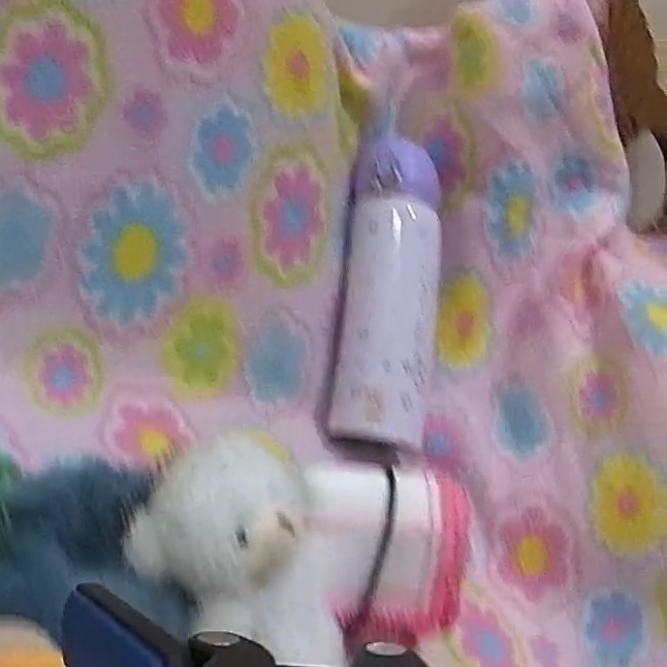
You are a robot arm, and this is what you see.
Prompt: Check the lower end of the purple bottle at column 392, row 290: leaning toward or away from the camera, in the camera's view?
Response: Toward.

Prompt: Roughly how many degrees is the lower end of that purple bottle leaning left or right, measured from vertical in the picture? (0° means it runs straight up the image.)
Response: Left by 4 deg.

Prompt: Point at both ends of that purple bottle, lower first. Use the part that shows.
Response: column 375, row 444 and column 394, row 135

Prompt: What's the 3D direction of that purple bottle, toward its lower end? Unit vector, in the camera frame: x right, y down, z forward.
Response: [-0.13, 0.96, -0.26]

